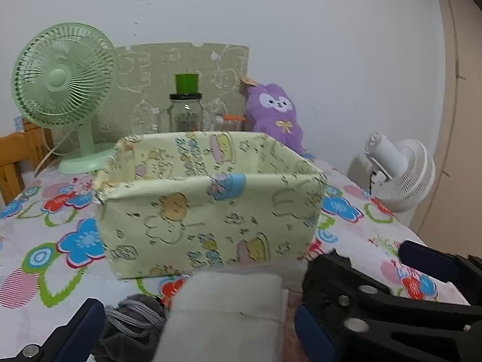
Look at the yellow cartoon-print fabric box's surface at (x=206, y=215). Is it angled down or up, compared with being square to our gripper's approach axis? Down.
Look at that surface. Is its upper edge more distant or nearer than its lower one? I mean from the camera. Nearer.
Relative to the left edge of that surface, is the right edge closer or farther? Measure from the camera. Farther.
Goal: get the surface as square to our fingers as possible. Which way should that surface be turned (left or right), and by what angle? Turn it 11° left.
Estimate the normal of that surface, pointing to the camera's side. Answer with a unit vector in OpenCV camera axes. [0.32, 0.42, -0.85]
